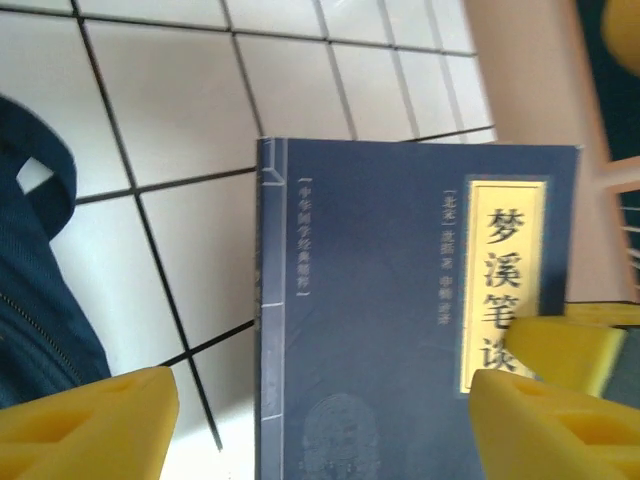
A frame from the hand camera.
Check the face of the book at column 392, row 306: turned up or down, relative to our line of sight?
down

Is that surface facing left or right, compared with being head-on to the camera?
right

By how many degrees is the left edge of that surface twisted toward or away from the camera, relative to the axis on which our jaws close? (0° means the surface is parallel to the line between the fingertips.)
6 degrees toward

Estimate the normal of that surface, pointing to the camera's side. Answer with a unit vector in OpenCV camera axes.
[0.10, 0.14, -0.98]

